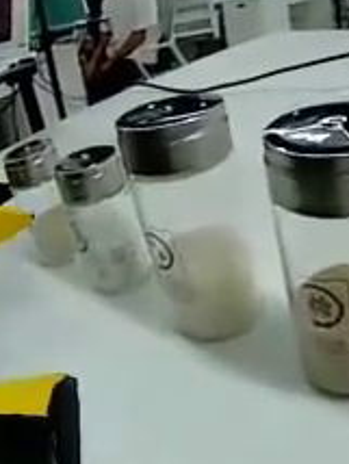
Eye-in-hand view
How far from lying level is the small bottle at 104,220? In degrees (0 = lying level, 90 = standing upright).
88 degrees.
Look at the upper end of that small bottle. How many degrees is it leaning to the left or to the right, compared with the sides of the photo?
Left by 18 degrees.
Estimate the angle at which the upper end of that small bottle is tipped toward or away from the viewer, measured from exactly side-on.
Toward by 25 degrees.
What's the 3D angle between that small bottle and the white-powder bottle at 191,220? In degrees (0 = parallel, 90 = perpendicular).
2 degrees.
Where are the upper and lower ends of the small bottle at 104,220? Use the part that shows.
83,149 and 129,290
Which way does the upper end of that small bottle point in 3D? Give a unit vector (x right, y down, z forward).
(-0.23, -0.85, -0.47)
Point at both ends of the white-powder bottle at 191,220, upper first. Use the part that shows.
161,99 and 227,339
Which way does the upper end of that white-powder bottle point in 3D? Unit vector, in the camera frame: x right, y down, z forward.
(-0.25, -0.85, -0.45)
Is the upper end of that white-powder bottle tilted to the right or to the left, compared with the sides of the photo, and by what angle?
Left by 15 degrees.
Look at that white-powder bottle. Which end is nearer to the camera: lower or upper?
Upper.
